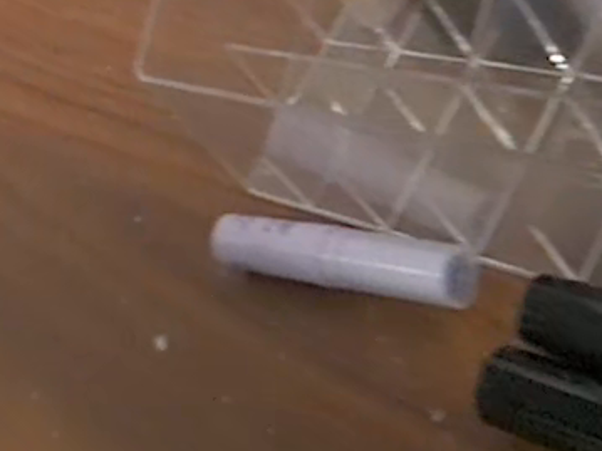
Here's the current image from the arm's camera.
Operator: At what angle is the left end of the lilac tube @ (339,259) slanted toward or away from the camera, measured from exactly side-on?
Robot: 33 degrees away from the camera
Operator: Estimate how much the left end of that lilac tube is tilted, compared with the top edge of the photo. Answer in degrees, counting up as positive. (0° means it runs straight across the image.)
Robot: 9
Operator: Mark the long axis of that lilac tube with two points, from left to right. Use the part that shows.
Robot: (210,238) and (479,282)
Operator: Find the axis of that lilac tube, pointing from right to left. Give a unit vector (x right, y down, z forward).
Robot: [-0.82, -0.10, 0.57]
